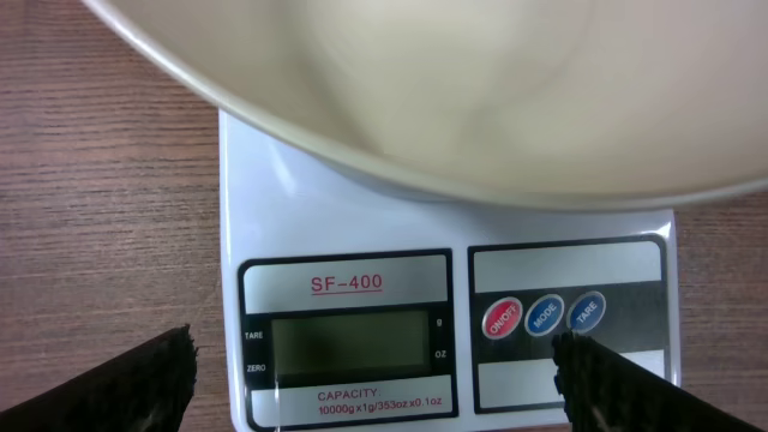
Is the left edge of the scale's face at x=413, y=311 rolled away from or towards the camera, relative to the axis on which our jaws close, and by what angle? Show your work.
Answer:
Normal (right, down, forward): x=0.06, y=-0.01, z=-1.00
Line between the fingertips: x=1.00, y=0.01, z=0.00
Result: 4 deg towards the camera
